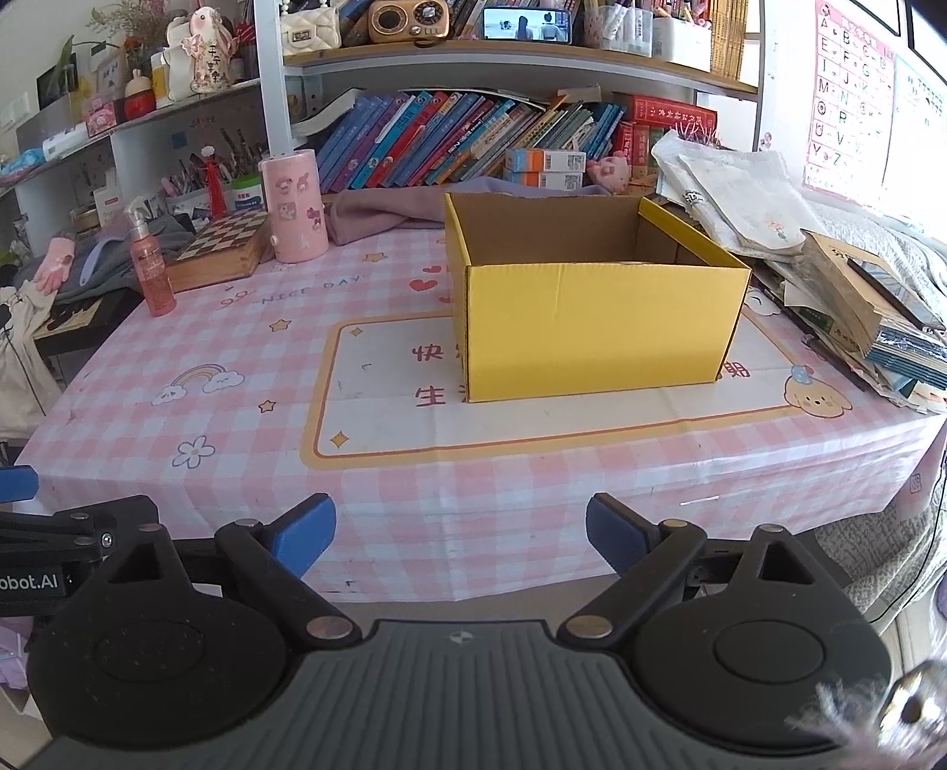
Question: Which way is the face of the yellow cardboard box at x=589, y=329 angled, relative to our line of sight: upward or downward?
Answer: downward

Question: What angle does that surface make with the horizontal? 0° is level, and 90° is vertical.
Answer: 89°

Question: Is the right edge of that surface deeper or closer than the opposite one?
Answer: deeper

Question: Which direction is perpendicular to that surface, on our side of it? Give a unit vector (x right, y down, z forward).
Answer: (0.12, 0.63, -0.76)

